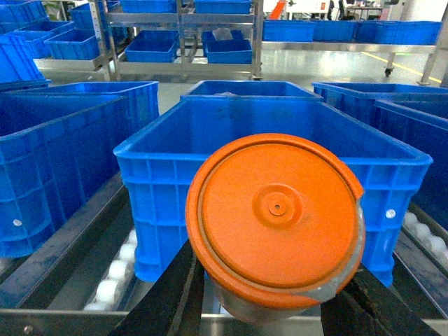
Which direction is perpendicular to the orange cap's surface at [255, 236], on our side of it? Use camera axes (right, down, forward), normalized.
(-0.03, -0.27, -0.96)
